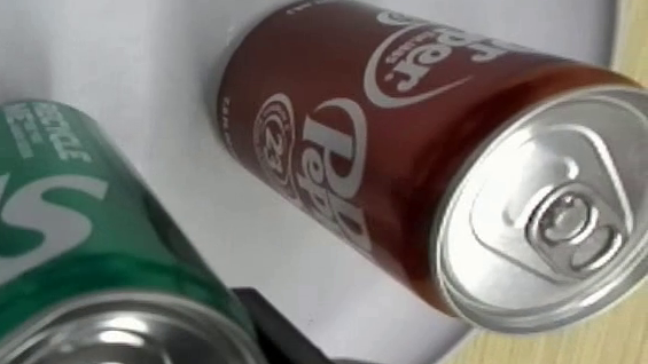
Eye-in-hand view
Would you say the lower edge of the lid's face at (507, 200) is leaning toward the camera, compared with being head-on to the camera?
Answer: No.
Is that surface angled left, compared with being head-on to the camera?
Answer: No.
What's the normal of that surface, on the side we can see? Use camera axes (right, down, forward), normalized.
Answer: (0.44, 0.34, -0.83)
